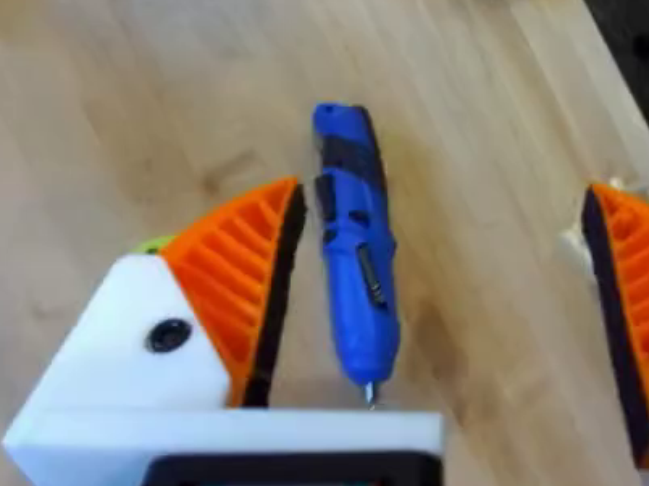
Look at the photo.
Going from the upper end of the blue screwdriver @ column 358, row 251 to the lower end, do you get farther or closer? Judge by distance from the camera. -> Closer.
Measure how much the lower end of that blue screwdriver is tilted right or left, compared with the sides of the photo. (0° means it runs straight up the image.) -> Right by 6 deg.
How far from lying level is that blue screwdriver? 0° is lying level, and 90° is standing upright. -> 4 deg.
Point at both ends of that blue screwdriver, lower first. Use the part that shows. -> column 373, row 406 and column 343, row 102
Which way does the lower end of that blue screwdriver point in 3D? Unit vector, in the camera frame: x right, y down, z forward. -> x=0.09, y=0.98, z=-0.19
